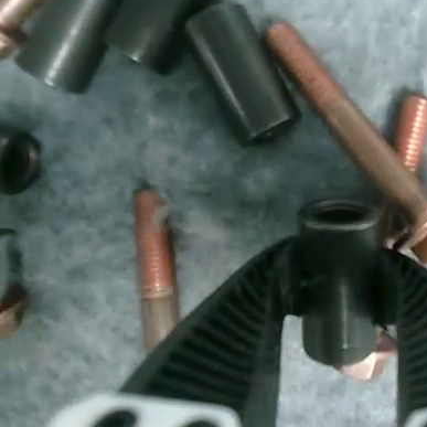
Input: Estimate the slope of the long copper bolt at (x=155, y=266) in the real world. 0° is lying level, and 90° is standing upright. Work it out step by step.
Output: Ends: upper (x=147, y=187); lower (x=164, y=347)
Axis, lower to upper (right, down, forward): [-0.11, -0.99, -0.07]
Up: [-0.35, 0.14, -0.93]
Result: 2°.
